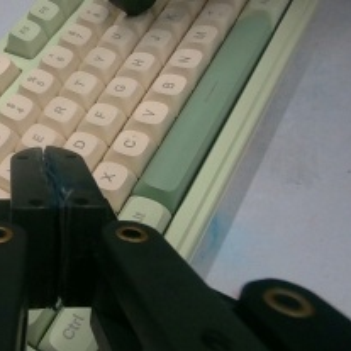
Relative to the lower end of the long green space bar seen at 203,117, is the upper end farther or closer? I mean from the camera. farther
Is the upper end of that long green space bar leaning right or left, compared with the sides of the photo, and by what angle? 30 degrees right
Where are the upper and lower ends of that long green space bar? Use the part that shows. 266,9 and 151,205
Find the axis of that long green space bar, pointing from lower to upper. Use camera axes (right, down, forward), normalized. (0.39, -0.73, 0.56)
